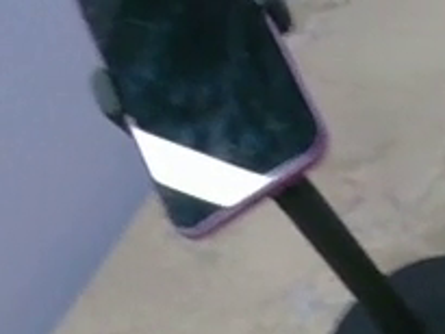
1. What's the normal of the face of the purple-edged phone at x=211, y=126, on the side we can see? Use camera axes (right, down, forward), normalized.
(-0.48, -0.39, -0.79)
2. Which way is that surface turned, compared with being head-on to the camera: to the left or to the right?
To the left.
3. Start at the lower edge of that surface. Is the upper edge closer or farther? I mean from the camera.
Farther.
